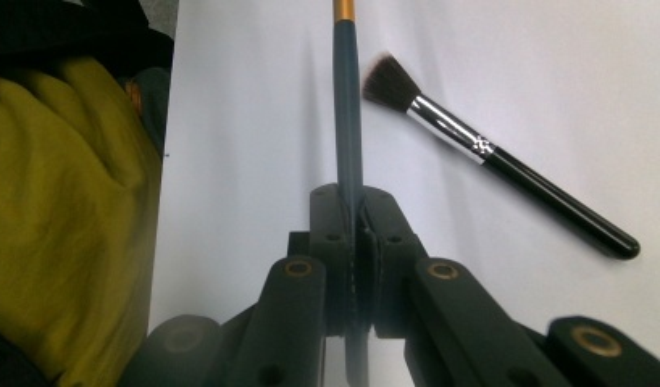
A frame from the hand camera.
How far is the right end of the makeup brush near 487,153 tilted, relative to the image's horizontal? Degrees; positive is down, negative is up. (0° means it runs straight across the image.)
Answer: 34
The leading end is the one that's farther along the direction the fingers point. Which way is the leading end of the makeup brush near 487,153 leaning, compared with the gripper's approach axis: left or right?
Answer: Left.
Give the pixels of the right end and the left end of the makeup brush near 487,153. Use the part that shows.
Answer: 637,254 and 369,74
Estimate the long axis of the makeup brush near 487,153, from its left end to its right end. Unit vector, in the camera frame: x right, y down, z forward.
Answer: (0.77, 0.61, -0.21)
